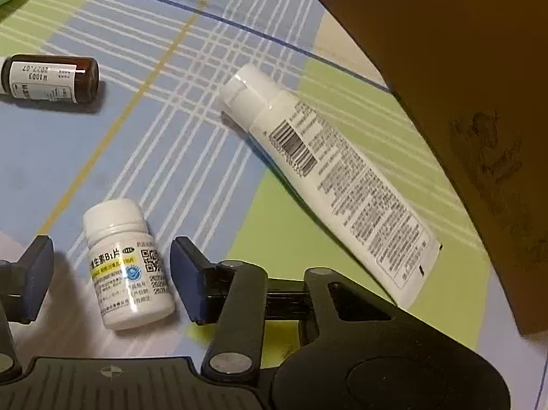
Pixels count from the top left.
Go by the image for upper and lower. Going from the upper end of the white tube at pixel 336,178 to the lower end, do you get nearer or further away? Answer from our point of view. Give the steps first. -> Ends: lower 429,287; upper 231,77
Axis, upper to lower (right, down, forward): (0.70, 0.70, 0.13)
Result: further away
